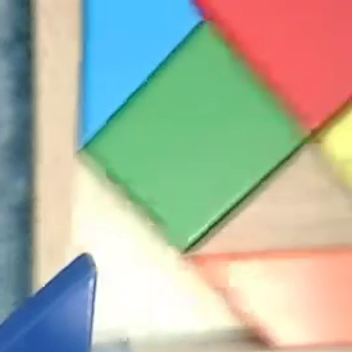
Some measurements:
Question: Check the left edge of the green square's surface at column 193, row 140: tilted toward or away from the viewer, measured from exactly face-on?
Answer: Toward the viewer.

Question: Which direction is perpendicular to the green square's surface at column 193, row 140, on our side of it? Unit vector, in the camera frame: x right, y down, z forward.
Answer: (0.35, 0.11, -0.93)

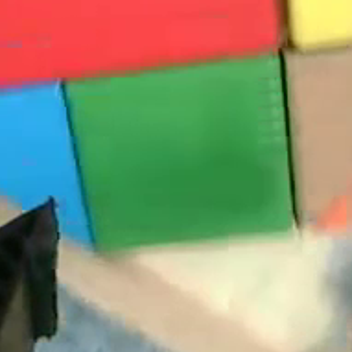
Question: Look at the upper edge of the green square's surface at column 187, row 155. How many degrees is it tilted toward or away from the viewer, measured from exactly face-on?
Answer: Toward the viewer by 26 deg.

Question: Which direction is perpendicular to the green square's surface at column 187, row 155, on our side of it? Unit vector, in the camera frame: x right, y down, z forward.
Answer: (0.01, 0.46, -0.89)

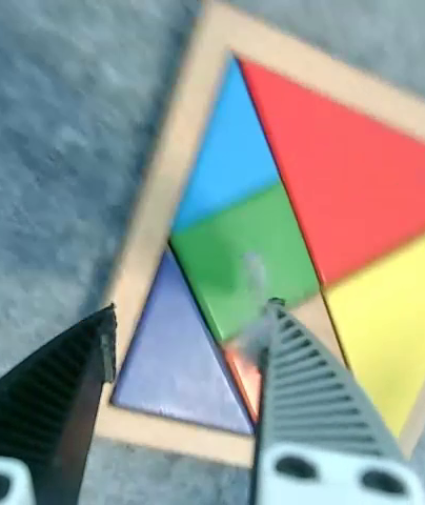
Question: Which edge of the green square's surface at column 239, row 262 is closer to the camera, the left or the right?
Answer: The left edge.

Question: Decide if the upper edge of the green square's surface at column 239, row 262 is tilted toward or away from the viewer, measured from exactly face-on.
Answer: Toward the viewer.

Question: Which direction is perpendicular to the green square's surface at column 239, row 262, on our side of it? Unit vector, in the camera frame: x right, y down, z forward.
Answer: (0.36, 0.19, -0.92)

